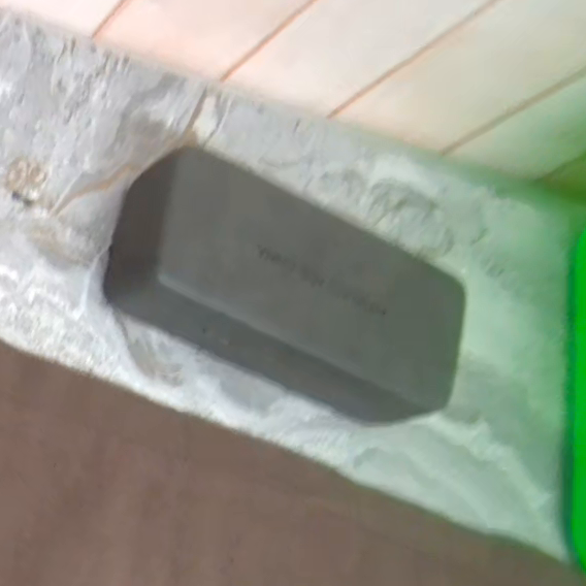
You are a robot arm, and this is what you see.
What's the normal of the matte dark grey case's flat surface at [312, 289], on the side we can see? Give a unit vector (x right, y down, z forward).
(0.74, -0.28, -0.61)

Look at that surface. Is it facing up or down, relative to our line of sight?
up

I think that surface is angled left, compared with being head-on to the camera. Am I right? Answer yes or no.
no

